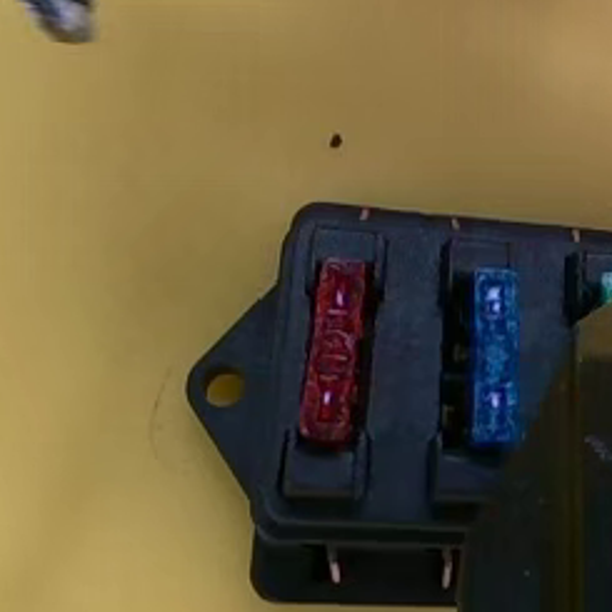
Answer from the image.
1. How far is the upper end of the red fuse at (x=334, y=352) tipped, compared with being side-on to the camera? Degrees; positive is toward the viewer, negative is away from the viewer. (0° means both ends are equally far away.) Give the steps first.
Ends: upper (x=347, y=260); lower (x=321, y=447)
Axis, lower to upper (right, down, forward): (0.13, -0.96, 0.26)
Result: -13
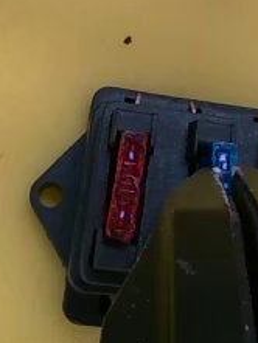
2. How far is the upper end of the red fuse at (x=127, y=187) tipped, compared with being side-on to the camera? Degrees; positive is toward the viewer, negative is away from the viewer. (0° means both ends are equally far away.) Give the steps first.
Ends: upper (x=136, y=132); lower (x=119, y=242)
Axis, lower to upper (right, down, forward): (0.15, -0.97, 0.21)
Result: -11
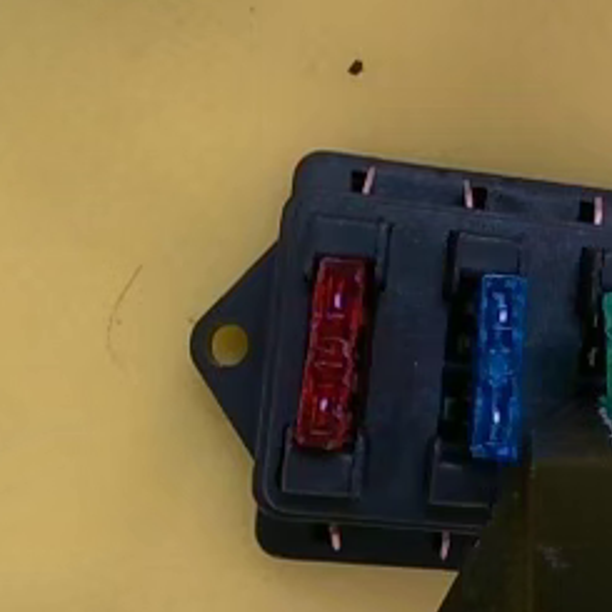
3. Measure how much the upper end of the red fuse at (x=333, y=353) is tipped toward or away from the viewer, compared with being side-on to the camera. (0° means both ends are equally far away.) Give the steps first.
Ends: upper (x=344, y=258); lower (x=321, y=449)
Axis, lower to upper (right, down, forward): (0.12, -0.99, 0.09)
Result: Away from the viewer by 3°
